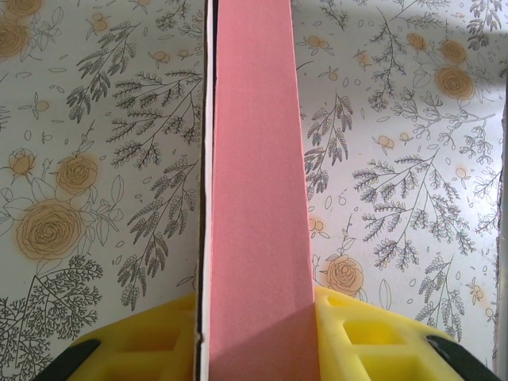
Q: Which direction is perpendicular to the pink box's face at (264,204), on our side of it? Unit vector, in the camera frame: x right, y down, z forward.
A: x=0.12, y=-0.35, z=-0.93
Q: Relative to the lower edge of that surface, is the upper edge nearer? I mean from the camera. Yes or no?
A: No
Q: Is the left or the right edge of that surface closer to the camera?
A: The left edge
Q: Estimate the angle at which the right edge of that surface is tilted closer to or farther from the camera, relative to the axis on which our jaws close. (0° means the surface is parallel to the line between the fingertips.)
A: 8 deg farther from the camera
